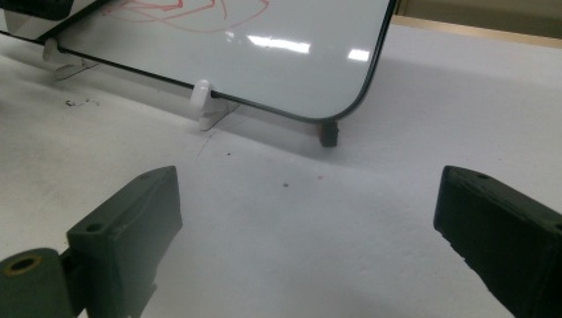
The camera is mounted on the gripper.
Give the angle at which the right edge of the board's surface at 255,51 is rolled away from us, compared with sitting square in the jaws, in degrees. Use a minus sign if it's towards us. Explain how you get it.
Normal (right, down, forward): [-0.35, 0.03, -0.94]
Line between the fingertips: [1.00, 0.01, 0.01]
Result: -21
